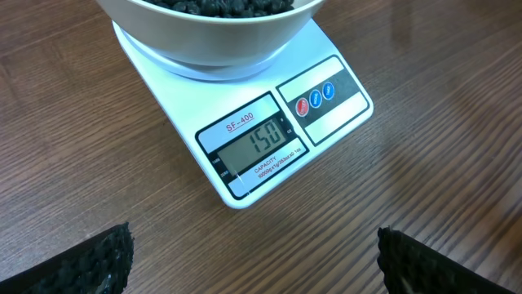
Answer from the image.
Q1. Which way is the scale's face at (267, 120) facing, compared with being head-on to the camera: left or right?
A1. Right

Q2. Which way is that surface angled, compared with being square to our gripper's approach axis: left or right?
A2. Right

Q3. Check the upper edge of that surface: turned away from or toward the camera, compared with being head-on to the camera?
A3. Away from the camera

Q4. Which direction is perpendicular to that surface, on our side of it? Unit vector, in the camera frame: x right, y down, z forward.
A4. [0.25, -0.21, -0.94]

